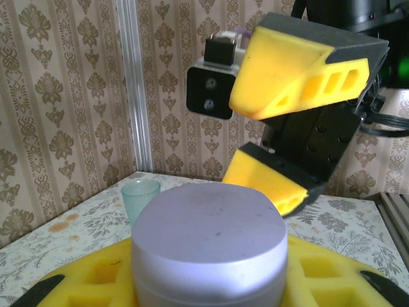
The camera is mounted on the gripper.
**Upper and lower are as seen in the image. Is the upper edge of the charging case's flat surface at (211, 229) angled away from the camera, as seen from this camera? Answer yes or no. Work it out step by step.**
Normal (right, down, forward): (0.00, -0.96, -0.28)
Result: yes

